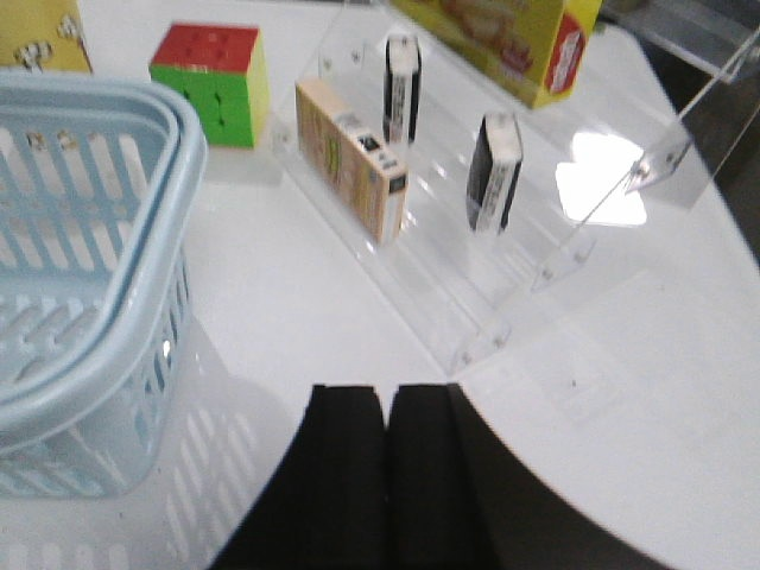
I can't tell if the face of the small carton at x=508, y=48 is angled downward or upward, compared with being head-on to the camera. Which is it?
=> Down.
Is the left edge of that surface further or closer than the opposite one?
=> Further.
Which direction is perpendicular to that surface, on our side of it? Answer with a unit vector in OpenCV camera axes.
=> [-0.83, 0.41, -0.37]
